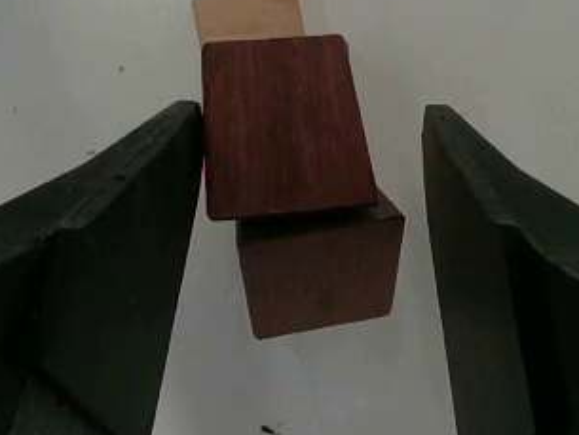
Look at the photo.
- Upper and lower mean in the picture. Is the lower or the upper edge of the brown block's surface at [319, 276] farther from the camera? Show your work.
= Normal (right, down, forward): x=0.15, y=0.82, z=-0.56
Result: The lower edge
